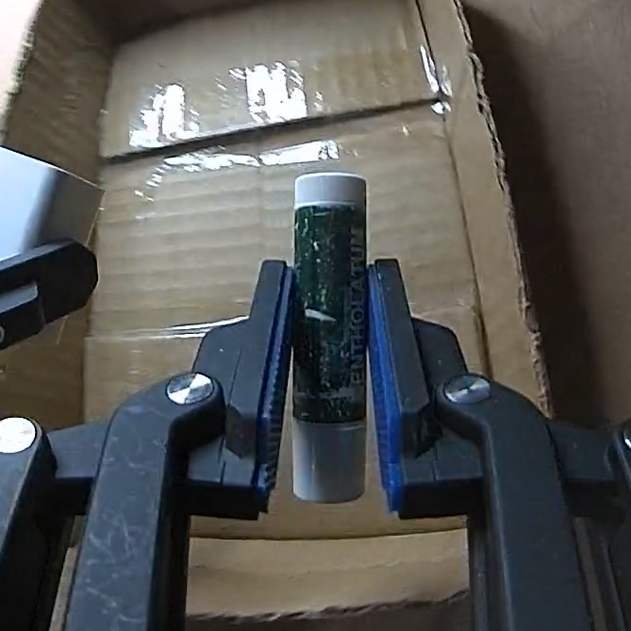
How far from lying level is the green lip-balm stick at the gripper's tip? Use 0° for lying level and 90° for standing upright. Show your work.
Ends: upper (330,173); lower (328,502)
Axis, lower to upper (right, down, forward): x=0.01, y=-1.00, z=-0.07
Up: x=-0.20, y=-0.20, z=-0.96
Result: 16 degrees.
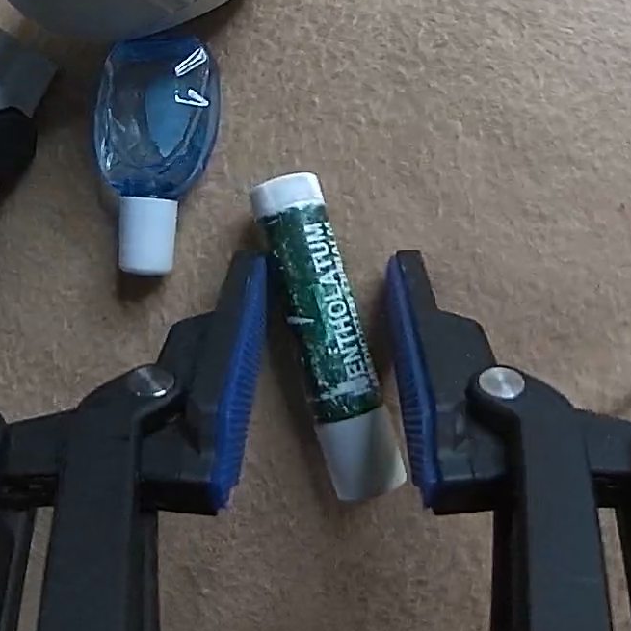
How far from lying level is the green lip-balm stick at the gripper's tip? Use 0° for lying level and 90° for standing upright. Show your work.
Ends: upper (280,176); lower (379,497)
Axis, lower to upper (right, down, forward): x=-0.28, y=-0.96, z=0.00
Up: x=-0.17, y=0.05, z=-0.98
Result: 0 degrees.
